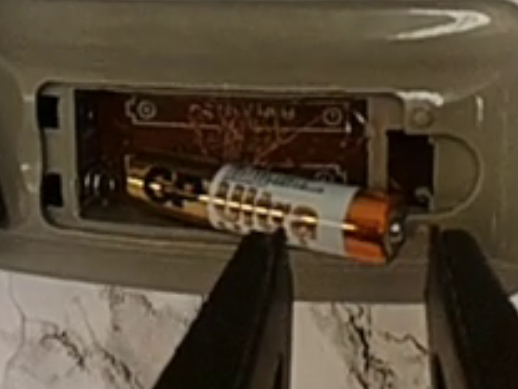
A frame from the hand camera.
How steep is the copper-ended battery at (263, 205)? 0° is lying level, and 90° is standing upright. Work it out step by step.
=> Ends: right (404, 230); left (122, 172)
Axis, left to right (right, down, forward): (0.92, 0.18, -0.36)
Up: (-0.46, 0.11, -0.88)
Result: 5 degrees
